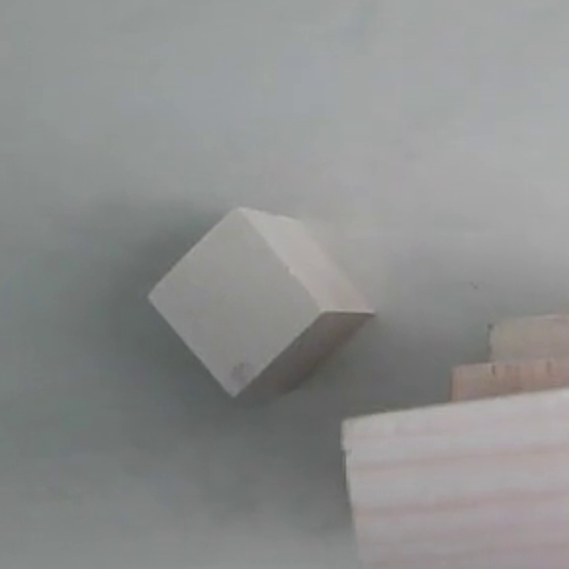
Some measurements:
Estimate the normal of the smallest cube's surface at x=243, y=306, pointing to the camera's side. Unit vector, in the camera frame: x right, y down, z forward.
x=-0.45, y=-0.07, z=-0.89

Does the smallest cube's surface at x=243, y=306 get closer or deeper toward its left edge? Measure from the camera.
Deeper

